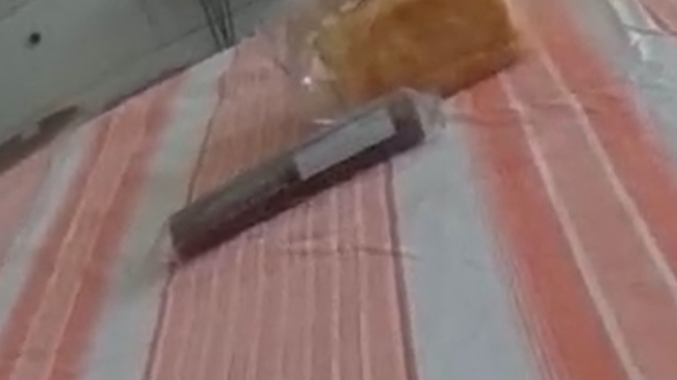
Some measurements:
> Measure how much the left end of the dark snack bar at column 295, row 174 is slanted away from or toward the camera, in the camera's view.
6 degrees away from the camera.
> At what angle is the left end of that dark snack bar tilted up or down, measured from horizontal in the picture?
28 degrees down.
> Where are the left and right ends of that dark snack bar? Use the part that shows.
column 168, row 245 and column 425, row 109
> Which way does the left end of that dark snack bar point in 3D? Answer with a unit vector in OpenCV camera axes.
[-0.90, 0.43, 0.08]
